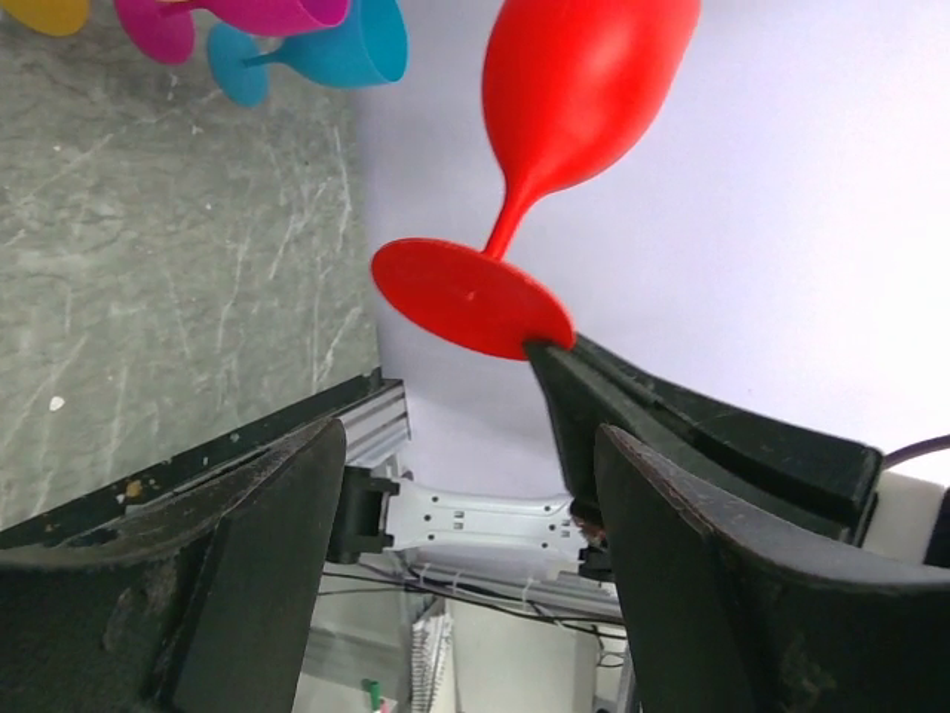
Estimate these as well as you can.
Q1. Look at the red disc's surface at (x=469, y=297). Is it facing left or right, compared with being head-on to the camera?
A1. Left

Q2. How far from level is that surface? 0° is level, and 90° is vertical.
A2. 83 degrees

